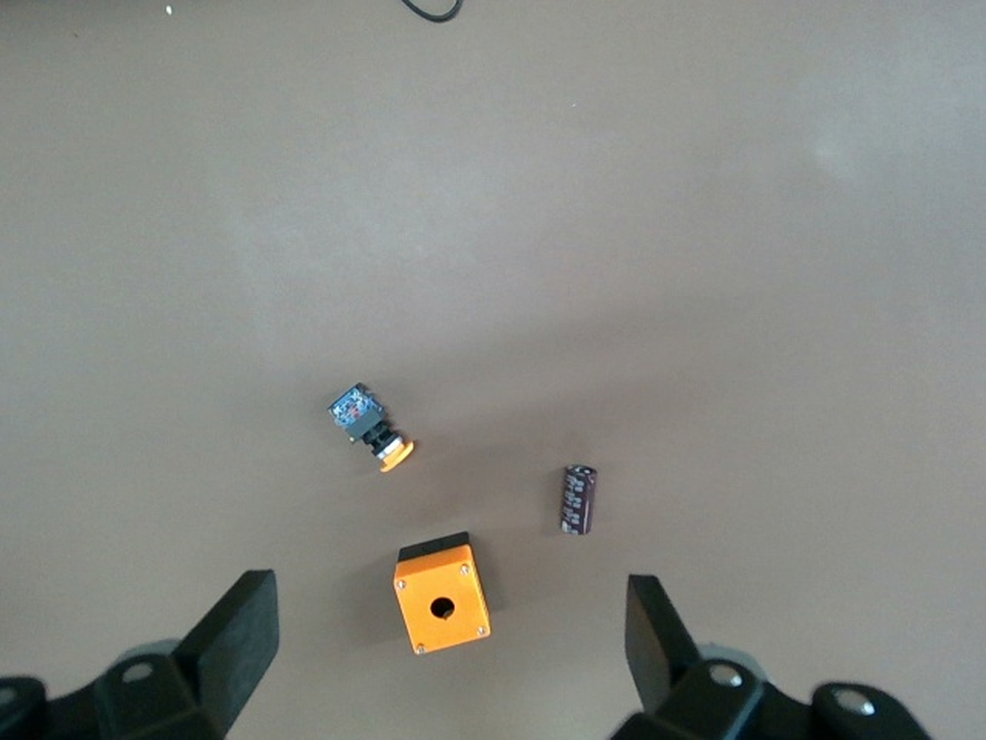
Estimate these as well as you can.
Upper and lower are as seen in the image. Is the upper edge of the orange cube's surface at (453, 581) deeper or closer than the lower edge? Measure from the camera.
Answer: closer
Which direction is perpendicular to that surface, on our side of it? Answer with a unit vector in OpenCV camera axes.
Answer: (0.06, 0.12, -0.99)
